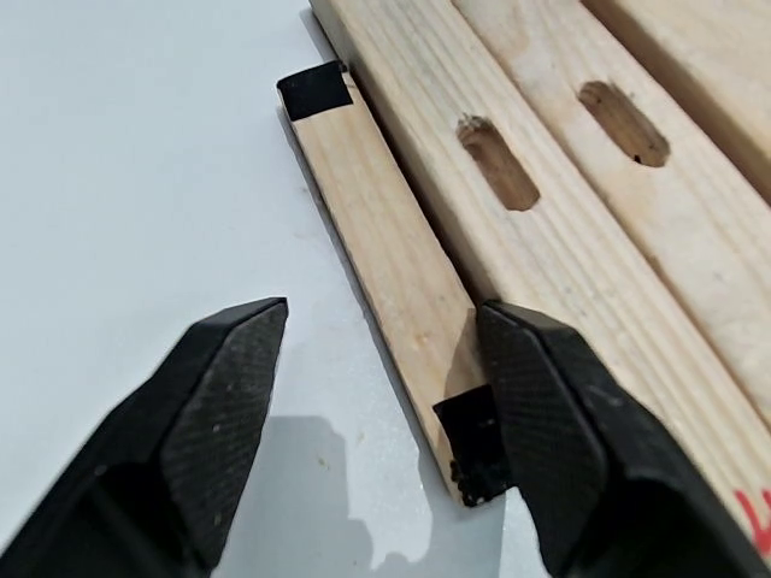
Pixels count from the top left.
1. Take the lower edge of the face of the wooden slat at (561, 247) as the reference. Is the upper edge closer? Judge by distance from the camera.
no
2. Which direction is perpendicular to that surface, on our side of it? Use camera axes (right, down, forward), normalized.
x=-0.03, y=-0.33, z=-0.94
